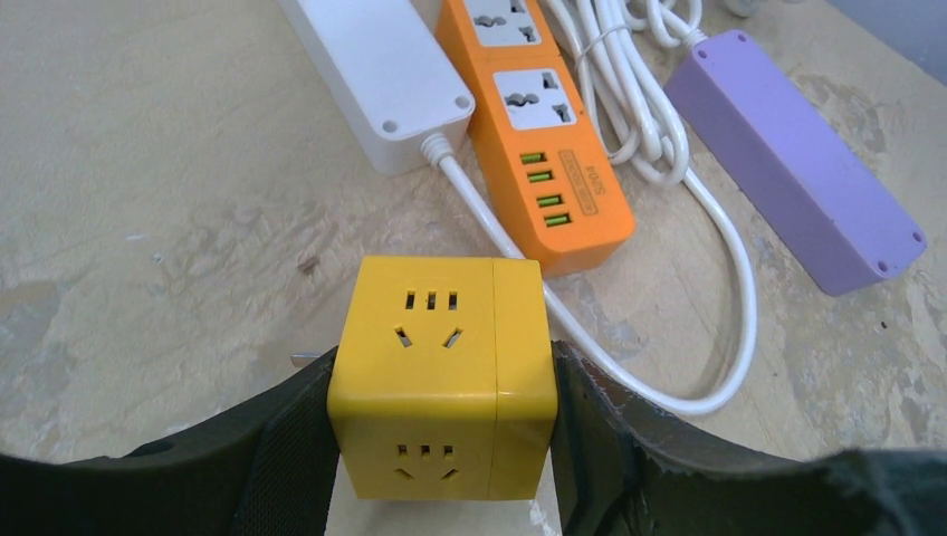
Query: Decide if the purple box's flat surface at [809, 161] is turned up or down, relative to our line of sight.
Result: up
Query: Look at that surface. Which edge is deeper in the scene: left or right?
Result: right
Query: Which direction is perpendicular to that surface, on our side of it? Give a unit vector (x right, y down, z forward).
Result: [0.17, -0.36, -0.92]
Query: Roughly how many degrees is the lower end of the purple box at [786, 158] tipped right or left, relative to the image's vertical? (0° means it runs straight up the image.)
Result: 40 degrees right
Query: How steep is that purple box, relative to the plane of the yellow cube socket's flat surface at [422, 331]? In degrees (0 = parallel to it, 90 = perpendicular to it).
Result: 25 degrees
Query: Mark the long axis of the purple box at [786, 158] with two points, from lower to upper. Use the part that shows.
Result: [887, 280] and [694, 48]
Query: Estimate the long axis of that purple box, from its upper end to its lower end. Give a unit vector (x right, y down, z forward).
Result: [0.51, 0.83, -0.23]
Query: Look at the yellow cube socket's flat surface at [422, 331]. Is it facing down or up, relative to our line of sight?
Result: up
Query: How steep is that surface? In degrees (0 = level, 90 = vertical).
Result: 27 degrees
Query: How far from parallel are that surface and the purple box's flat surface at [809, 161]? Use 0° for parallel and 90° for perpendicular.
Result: 27 degrees
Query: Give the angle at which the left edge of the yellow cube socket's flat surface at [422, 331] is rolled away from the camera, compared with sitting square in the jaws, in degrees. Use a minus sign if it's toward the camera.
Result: -3
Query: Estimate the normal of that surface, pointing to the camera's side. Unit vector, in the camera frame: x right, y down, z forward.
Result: [0.05, -0.74, -0.68]
